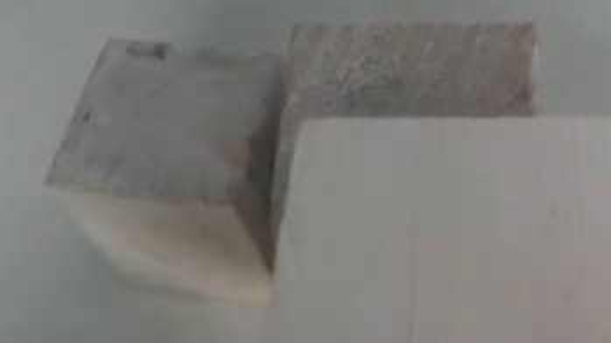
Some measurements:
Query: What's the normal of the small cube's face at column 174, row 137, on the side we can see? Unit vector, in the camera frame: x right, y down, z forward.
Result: x=-0.23, y=-0.63, z=-0.74
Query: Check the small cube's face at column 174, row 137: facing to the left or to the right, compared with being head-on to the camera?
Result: Left.
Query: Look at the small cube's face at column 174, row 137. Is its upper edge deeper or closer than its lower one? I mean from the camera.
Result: Deeper.
